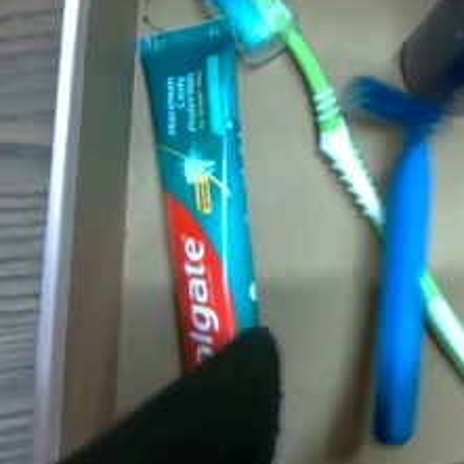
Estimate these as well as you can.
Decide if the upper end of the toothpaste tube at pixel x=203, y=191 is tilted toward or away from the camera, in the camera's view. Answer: away from the camera
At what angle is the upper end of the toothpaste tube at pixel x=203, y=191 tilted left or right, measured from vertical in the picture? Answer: left by 6°
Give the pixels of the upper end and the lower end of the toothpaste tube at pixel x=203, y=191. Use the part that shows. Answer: x=186, y=22 and x=222, y=363
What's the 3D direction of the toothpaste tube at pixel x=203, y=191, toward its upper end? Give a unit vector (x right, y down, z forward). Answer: x=-0.13, y=-0.99, z=0.07
